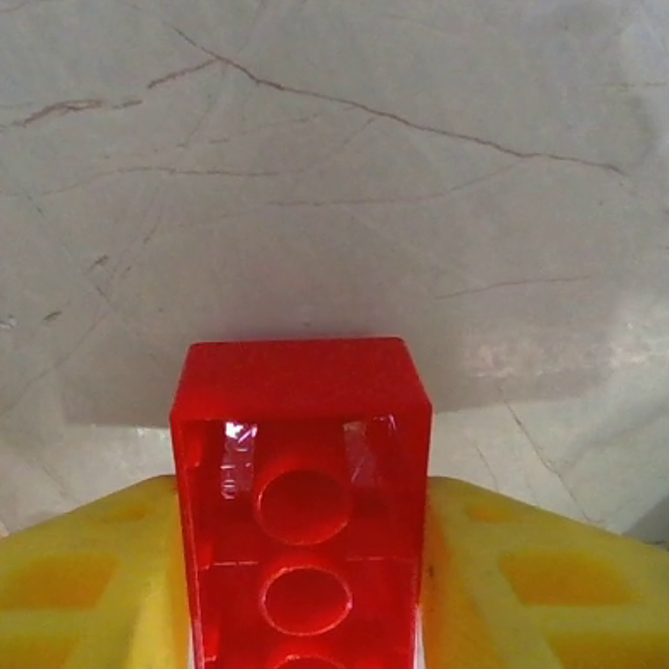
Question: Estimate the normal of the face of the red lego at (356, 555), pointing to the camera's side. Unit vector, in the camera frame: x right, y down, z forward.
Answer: x=0.07, y=0.31, z=-0.95

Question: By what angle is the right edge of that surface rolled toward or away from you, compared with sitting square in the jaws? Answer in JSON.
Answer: {"direction": "away", "degrees": 1}

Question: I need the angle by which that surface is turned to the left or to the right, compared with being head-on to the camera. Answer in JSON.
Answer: {"direction": "right", "degrees": 7}

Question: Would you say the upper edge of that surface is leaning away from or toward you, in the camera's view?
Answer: toward

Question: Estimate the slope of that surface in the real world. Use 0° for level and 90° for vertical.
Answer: 7°

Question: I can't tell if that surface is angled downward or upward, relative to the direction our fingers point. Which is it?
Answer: up

